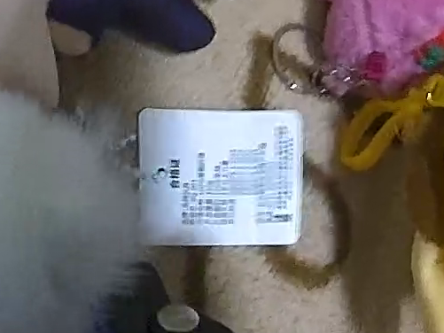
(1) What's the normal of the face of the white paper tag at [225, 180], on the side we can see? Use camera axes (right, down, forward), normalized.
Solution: x=0.28, y=-0.11, z=-0.95
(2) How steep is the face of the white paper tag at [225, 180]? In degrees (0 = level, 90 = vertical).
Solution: 4 degrees
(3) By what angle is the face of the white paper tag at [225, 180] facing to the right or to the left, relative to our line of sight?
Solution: right by 17 degrees
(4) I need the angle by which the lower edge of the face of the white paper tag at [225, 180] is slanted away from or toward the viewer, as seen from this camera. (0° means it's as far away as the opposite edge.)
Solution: toward by 5 degrees
